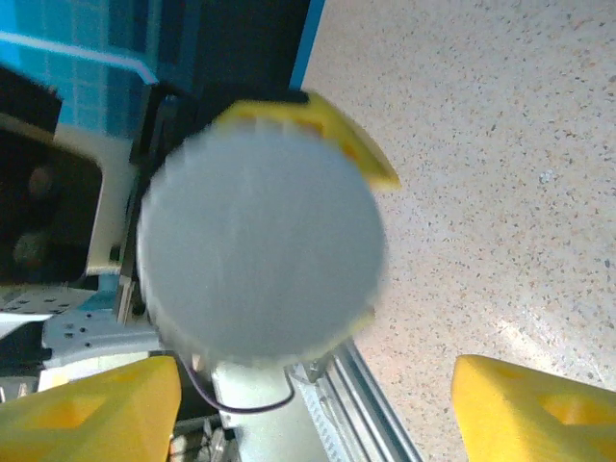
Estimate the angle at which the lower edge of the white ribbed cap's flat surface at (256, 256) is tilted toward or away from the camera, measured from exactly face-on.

0°

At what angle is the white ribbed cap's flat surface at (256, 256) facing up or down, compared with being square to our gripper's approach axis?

29° up

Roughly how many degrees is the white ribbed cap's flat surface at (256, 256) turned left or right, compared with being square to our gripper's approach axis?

1° right

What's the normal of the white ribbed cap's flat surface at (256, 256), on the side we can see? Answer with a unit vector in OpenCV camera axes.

x=0.01, y=-0.07, z=-1.00

